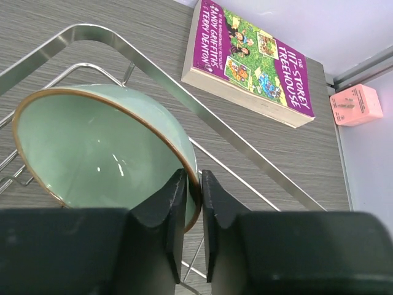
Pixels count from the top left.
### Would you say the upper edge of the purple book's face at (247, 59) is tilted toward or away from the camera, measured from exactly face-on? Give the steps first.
Normal (right, down, forward): (0.45, -0.32, -0.83)
Result: Away.

